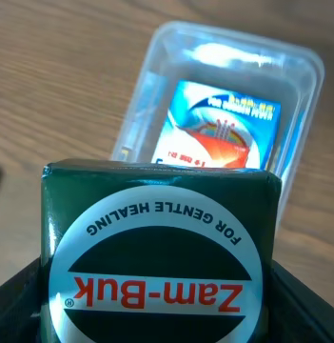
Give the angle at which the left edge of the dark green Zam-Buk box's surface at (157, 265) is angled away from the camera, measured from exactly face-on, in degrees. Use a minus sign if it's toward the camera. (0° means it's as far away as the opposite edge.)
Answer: -2
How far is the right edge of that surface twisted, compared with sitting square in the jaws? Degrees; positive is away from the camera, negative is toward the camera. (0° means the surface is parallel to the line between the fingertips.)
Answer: 2
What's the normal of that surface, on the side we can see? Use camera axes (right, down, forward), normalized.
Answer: (0.06, 0.02, -1.00)
